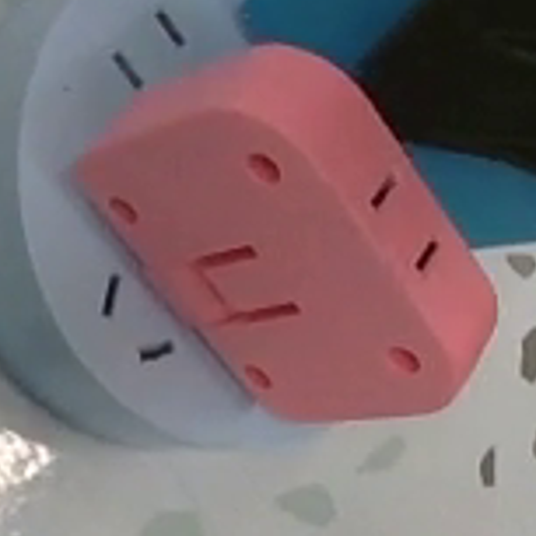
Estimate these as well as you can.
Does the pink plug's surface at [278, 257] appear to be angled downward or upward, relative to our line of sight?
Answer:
Downward
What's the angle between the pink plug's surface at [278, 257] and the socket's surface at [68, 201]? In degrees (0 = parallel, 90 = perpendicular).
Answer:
84°
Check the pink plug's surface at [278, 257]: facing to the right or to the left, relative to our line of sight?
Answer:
To the left
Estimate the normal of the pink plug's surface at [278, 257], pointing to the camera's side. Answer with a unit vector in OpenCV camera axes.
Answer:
[-0.49, 0.68, -0.54]
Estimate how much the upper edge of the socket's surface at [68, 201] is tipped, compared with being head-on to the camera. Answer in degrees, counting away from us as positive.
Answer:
5
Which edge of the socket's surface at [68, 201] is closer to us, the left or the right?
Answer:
The left edge
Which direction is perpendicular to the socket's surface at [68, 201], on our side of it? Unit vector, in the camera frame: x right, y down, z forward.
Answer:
[0.62, -0.03, -0.79]
